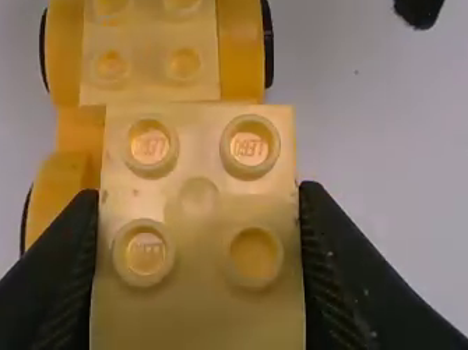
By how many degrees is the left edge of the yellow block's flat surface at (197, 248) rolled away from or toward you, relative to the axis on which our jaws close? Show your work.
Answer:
Normal (right, down, forward): (0.03, -0.16, -0.99)
Line between the fingertips: (1.00, -0.01, 0.06)
Result: away by 2 degrees
